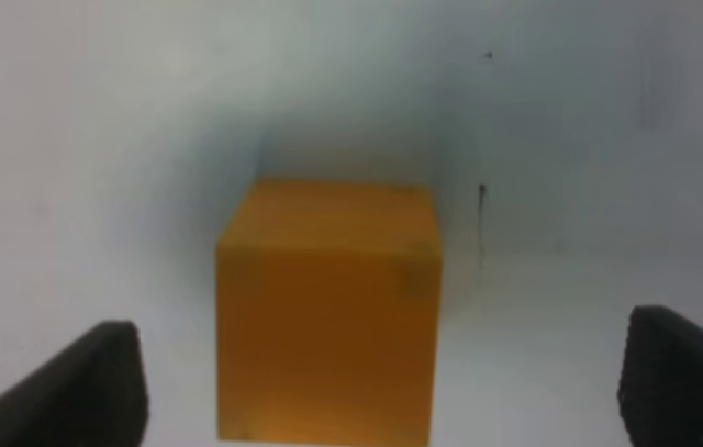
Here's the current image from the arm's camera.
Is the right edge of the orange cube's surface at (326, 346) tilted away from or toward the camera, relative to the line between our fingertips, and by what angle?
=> 4° toward the camera
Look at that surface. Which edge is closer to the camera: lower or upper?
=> the upper edge
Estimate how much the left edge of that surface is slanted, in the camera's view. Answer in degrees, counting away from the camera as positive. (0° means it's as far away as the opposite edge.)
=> 4
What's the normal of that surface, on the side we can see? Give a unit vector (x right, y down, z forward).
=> [-0.03, 0.24, -0.97]
